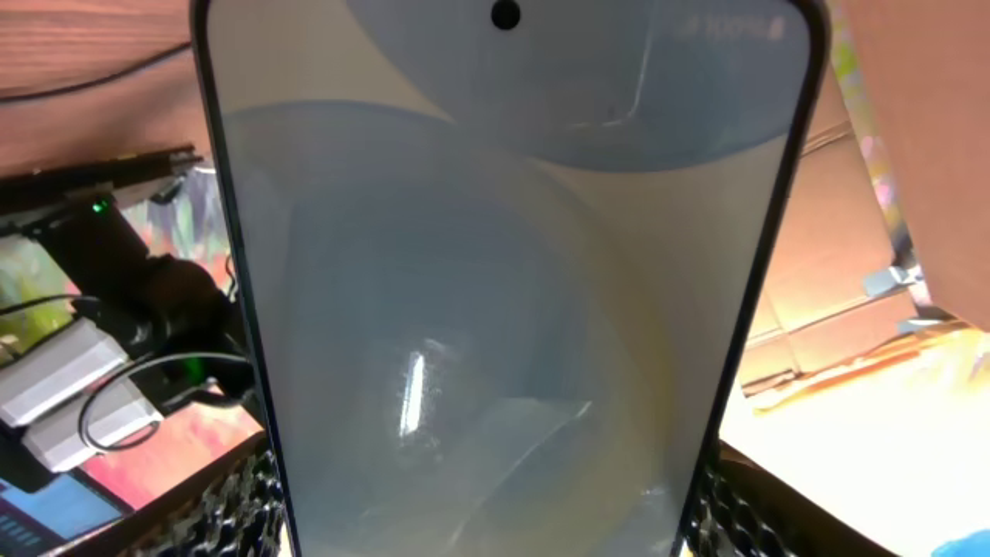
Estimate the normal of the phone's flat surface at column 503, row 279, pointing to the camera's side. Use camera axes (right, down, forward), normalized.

x=-0.05, y=0.38, z=-0.92

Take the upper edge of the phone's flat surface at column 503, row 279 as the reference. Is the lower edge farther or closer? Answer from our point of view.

farther

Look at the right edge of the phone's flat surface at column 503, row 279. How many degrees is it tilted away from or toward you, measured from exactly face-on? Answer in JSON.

{"direction": "toward", "degrees": 2}

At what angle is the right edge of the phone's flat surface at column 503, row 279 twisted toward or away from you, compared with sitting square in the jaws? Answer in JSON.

{"direction": "toward", "degrees": 3}

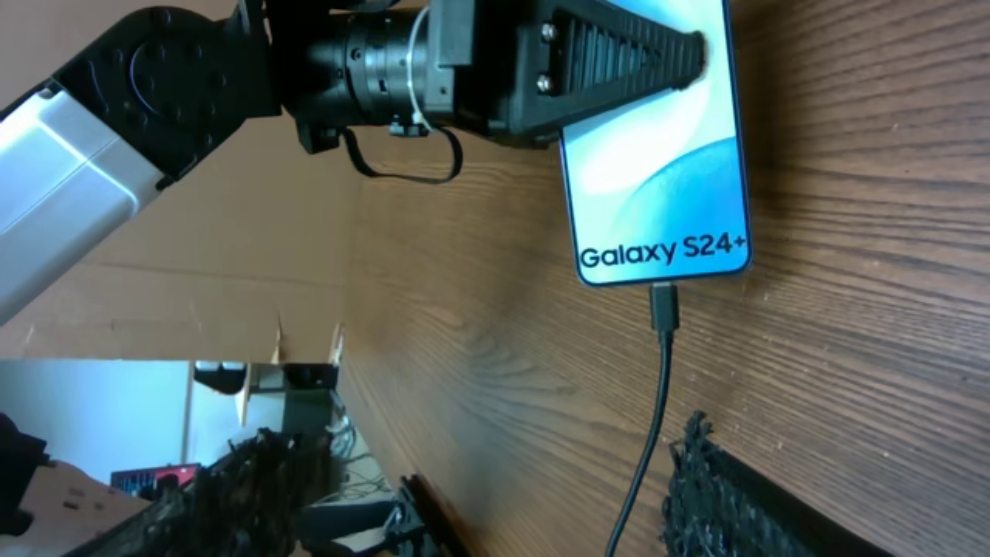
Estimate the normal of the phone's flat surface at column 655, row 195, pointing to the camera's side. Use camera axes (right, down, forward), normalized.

x=-0.43, y=0.14, z=-0.89

